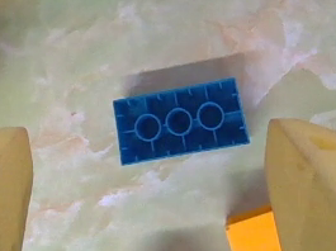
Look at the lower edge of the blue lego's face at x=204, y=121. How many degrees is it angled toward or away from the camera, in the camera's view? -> 3° toward the camera
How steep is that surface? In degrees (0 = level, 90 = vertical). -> 4°
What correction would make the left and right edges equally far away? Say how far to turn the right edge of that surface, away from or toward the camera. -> turn it 8° away from the camera
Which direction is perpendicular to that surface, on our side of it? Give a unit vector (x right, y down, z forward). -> (-0.20, -0.04, -0.98)
